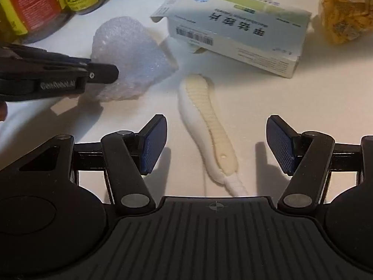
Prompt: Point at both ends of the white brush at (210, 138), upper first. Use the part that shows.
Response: (184, 76) and (237, 198)

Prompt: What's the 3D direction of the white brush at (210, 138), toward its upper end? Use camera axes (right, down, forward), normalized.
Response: [-0.27, -0.79, 0.54]

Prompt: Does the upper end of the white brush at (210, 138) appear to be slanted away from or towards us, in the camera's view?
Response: Away from us

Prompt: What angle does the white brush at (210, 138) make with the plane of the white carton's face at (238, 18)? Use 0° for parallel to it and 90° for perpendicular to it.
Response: 11°

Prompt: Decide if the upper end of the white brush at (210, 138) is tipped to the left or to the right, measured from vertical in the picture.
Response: To the left

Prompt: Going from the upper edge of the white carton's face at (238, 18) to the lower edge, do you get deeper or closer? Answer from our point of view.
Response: Closer

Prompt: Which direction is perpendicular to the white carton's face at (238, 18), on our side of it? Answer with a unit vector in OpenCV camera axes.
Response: [-0.07, -0.37, -0.93]

